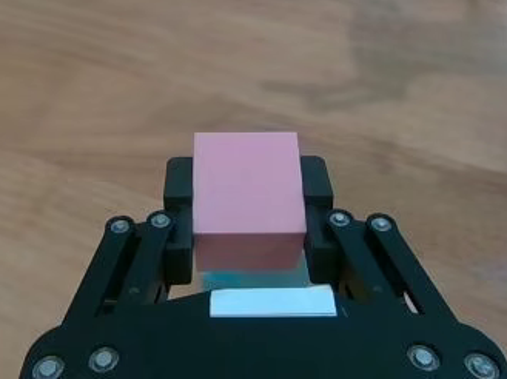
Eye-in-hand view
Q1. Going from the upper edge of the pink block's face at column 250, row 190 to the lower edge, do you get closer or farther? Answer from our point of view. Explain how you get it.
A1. Normal (right, down, forward): (-0.01, -0.52, -0.86)
Result: Closer.

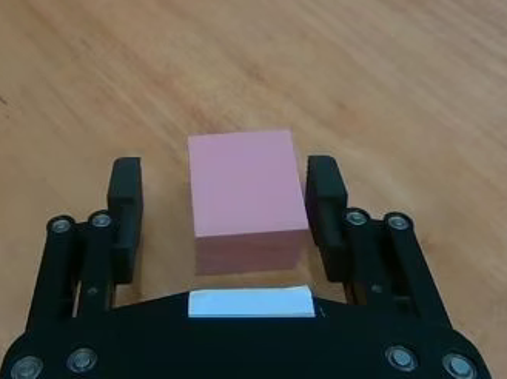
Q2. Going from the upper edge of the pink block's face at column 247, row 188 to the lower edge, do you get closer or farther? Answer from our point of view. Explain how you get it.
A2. Normal (right, down, forward): (0.06, -0.40, -0.91)
Result: Closer.

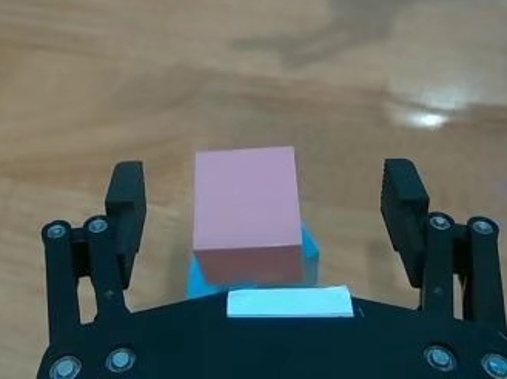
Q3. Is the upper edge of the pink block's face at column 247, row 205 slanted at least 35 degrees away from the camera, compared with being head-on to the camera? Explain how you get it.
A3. Normal (right, down, forward): (-0.16, -0.41, -0.90)
Result: No.

